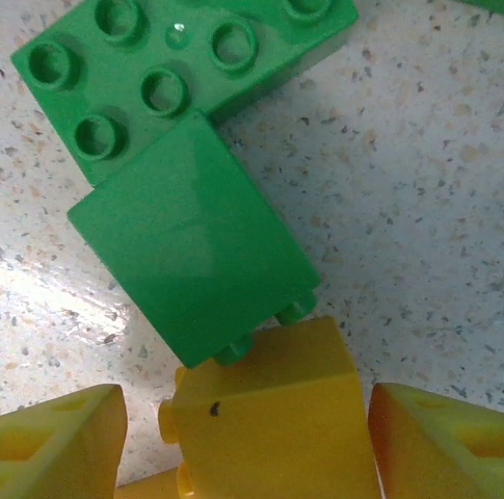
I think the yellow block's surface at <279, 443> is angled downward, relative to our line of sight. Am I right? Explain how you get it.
Normal (right, down, forward): x=-0.04, y=0.16, z=-0.99
Result: Yep.
